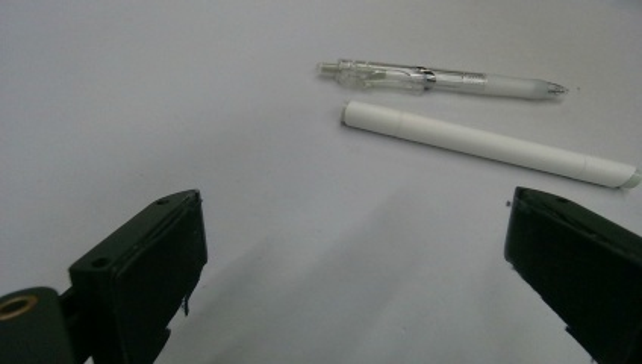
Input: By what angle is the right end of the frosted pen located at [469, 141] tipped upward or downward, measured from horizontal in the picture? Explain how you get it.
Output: Ends: right [641, 180]; left [343, 112]
Result: Downward by 13°.
